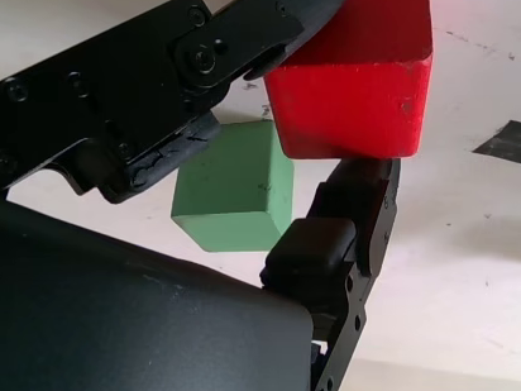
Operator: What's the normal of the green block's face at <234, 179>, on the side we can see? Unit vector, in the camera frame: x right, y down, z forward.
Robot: (-0.24, -0.48, -0.84)
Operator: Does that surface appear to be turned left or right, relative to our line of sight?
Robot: left
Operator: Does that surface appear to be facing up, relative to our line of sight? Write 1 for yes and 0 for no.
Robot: 1
